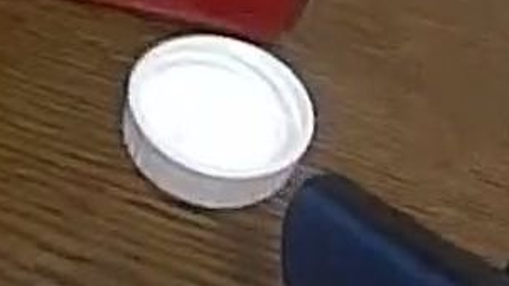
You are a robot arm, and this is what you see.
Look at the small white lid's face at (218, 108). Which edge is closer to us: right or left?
The left edge.

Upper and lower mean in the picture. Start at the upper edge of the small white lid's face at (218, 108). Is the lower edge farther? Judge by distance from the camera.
No.

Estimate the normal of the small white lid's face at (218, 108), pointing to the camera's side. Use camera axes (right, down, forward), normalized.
x=0.26, y=-0.63, z=-0.73

